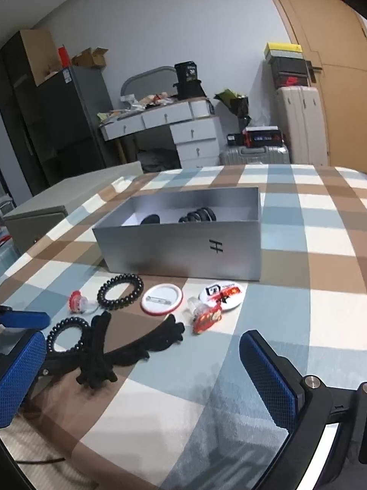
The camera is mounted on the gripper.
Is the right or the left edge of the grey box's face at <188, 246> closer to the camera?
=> Right
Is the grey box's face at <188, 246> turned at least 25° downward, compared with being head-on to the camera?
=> Yes
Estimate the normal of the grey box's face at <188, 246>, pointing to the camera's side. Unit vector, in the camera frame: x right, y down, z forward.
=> (-0.30, 0.52, -0.80)
